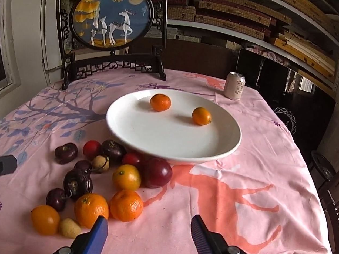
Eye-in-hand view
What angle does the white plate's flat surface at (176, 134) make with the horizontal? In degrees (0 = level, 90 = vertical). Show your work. Normal (right, down, forward): x=0.11, y=-0.83, z=-0.55
Up: x=0.10, y=-0.83, z=-0.54
Result: 1 deg.
